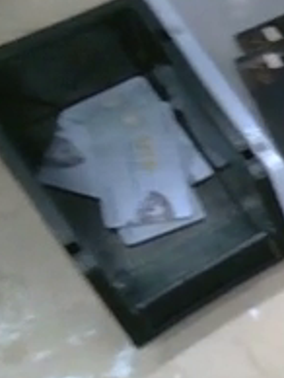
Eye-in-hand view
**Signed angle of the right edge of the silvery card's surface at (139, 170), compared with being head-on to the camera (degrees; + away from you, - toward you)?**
-6

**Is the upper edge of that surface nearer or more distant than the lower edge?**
more distant

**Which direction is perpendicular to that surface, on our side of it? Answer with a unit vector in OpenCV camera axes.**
x=-0.09, y=-0.39, z=-0.92

